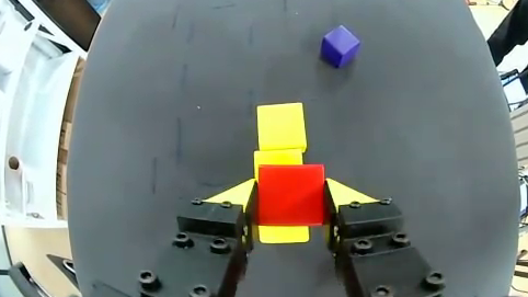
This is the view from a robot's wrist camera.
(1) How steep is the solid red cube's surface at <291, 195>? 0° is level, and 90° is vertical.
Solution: 3°
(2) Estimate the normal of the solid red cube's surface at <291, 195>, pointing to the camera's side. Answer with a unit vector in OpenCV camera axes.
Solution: x=-0.10, y=-0.09, z=-0.99
